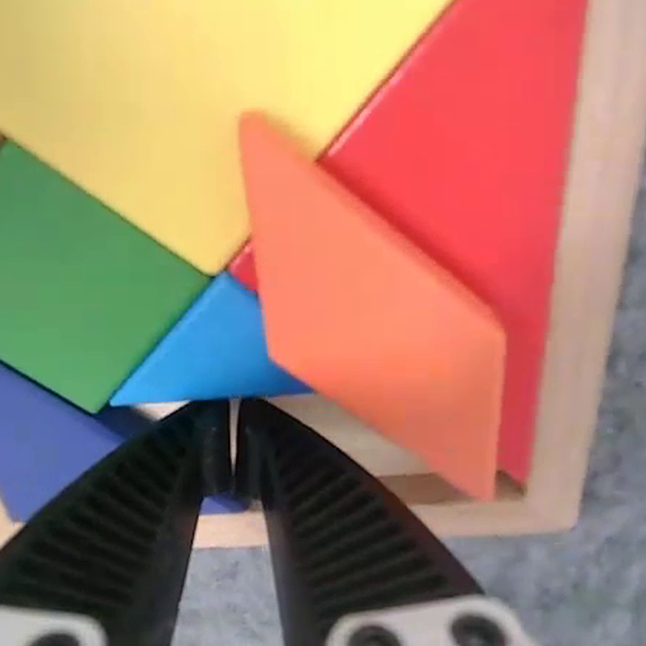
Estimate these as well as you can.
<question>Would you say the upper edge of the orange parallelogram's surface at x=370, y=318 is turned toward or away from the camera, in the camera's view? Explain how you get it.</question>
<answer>Normal (right, down, forward): [-0.03, 0.50, -0.87]
Result: toward the camera</answer>
